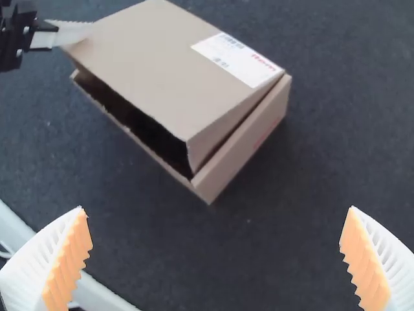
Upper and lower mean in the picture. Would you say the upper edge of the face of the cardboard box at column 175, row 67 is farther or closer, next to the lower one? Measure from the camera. farther
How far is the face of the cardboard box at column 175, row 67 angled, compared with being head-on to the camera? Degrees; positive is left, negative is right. -1
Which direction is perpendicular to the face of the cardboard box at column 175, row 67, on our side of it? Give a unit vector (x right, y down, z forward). x=0.08, y=-0.57, z=-0.82
